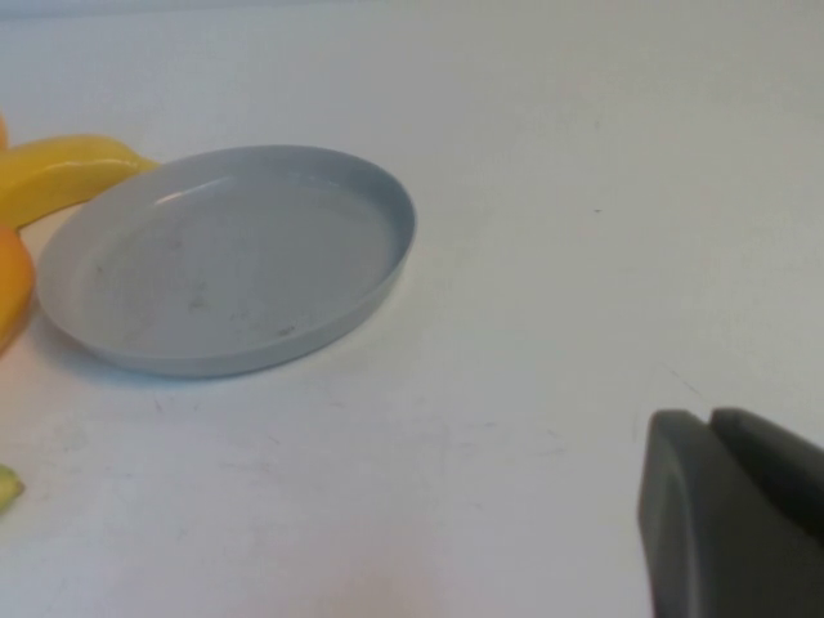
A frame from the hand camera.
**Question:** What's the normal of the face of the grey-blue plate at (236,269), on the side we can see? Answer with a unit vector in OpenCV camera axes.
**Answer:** [-0.05, -0.78, -0.62]

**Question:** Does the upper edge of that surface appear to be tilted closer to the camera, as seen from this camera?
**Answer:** No.

